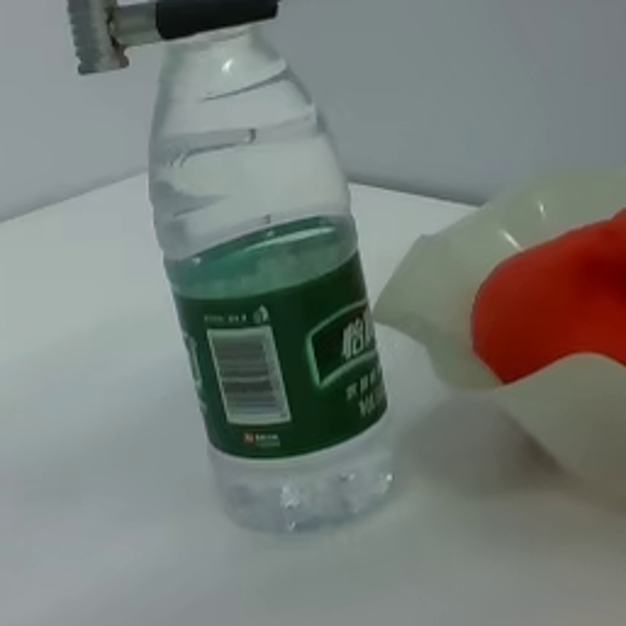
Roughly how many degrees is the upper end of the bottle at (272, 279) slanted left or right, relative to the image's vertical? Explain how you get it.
Ends: upper (217, 32); lower (326, 527)
Result: left by 12 deg

